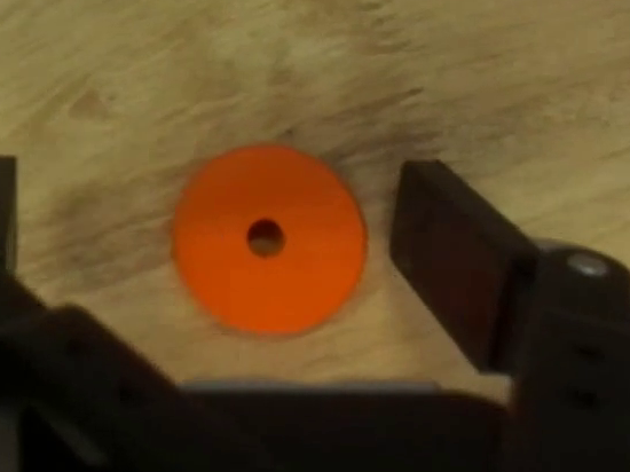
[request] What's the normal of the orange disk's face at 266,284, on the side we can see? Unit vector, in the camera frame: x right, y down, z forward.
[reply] (0.14, 0.09, -0.99)
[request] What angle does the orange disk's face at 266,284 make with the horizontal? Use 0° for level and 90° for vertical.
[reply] 2°.
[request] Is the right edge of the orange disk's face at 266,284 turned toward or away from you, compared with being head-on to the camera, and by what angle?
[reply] 5° away.
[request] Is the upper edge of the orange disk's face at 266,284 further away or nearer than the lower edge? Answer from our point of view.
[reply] Nearer.
